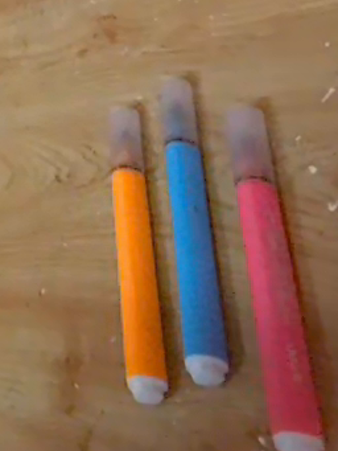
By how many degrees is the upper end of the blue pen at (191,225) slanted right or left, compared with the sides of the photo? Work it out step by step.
Ends: upper (175,78); lower (209,385)
Result: 6 degrees left.
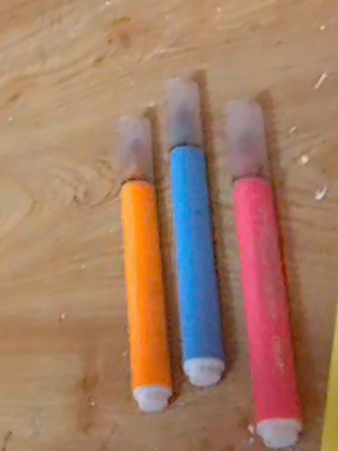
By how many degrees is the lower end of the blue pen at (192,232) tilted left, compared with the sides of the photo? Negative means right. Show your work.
Ends: lower (204,386); upper (180,78)
Result: -4
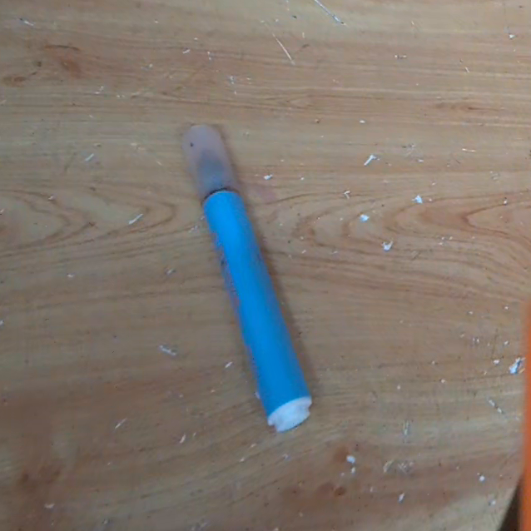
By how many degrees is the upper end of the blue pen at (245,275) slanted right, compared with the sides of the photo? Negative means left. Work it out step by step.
Ends: upper (200,125); lower (292,427)
Result: -17
